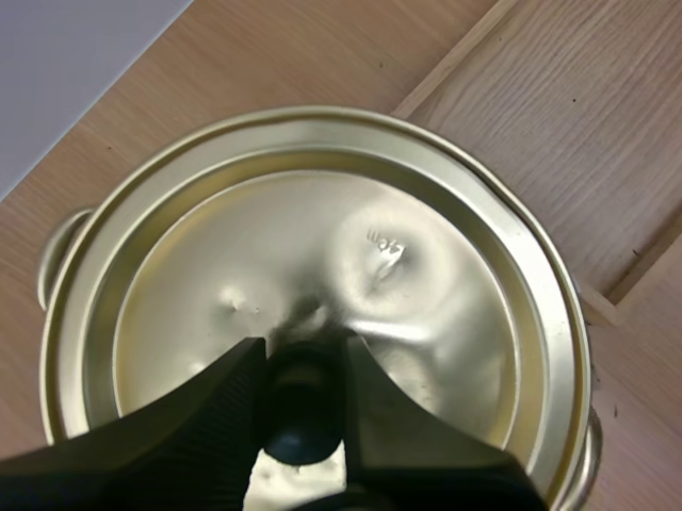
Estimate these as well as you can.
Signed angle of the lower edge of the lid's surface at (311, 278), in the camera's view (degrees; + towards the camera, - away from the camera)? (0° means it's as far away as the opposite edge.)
-5
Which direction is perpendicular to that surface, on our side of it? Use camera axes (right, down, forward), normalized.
(-0.07, 0.04, -1.00)
